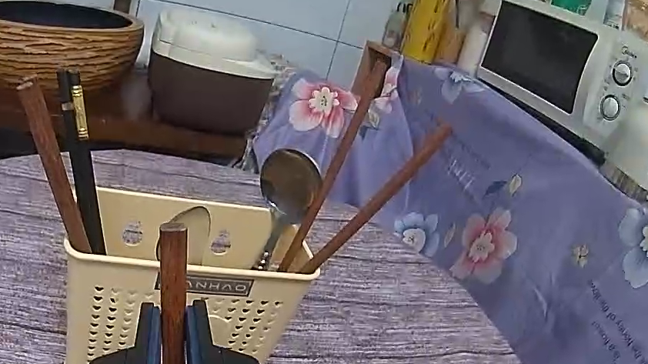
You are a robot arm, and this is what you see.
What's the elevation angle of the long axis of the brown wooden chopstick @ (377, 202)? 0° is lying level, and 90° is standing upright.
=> 64 deg
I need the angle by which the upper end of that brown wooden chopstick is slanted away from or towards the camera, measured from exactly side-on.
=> towards the camera by 7 deg
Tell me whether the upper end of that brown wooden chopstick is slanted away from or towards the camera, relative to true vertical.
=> away from the camera
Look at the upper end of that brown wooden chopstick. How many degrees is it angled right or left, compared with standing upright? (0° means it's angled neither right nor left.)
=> right by 22 deg
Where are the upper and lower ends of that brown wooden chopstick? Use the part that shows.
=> (449, 126) and (302, 274)
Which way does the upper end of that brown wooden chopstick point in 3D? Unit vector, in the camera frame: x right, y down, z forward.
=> (0.69, -0.70, -0.17)
